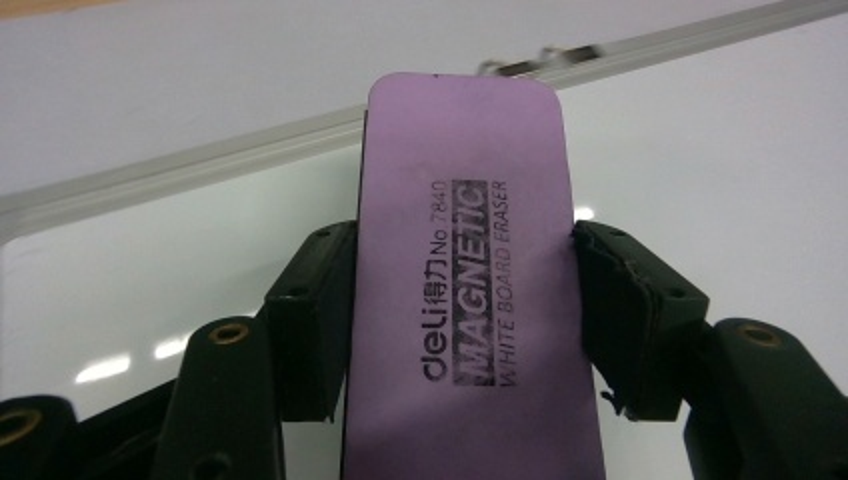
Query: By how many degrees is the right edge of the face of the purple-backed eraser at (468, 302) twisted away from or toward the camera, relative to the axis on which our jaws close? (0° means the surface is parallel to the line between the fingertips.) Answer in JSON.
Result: {"direction": "away", "degrees": 3}
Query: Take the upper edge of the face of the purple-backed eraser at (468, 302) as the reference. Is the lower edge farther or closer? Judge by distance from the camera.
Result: closer
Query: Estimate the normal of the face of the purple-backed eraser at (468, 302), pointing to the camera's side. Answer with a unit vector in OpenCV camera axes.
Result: x=0.06, y=-0.37, z=-0.93
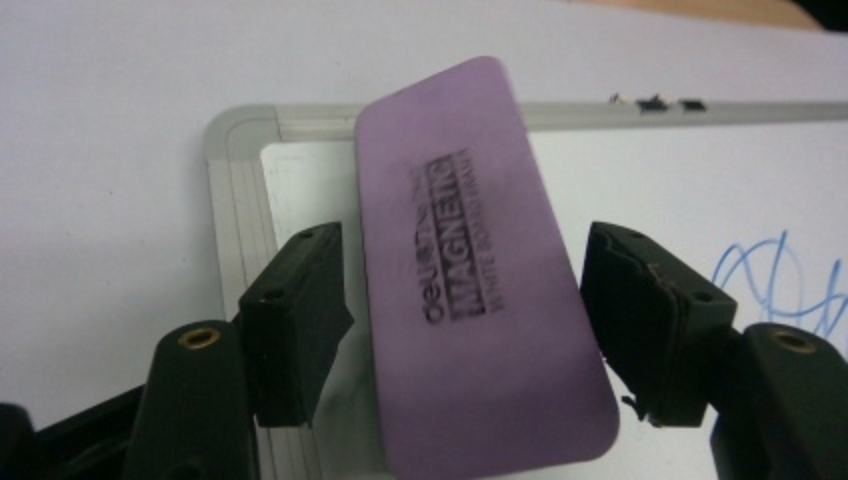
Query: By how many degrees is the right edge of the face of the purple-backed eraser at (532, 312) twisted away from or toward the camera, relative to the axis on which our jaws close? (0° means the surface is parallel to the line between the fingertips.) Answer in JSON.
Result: {"direction": "toward", "degrees": 9}
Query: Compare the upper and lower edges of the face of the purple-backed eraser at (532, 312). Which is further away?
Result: upper
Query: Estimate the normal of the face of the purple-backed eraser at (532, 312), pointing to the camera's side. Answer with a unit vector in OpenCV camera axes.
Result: x=-0.15, y=-0.40, z=-0.91
